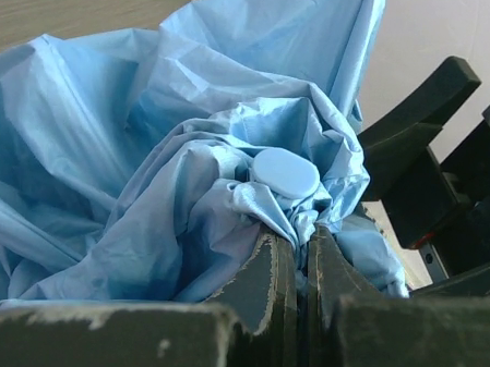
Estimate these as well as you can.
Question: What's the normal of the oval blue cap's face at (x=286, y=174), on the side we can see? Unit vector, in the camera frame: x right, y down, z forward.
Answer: [0.13, -0.73, -0.67]

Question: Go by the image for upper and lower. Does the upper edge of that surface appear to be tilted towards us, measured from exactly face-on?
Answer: No

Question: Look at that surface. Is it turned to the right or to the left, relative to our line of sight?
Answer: Right

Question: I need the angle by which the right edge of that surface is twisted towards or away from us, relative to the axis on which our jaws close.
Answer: 13 deg away

